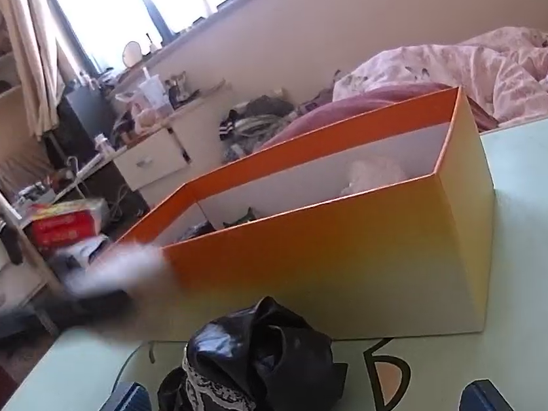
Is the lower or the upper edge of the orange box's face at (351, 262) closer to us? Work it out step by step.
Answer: Normal (right, down, forward): x=-0.40, y=0.51, z=-0.76
Result: the upper edge
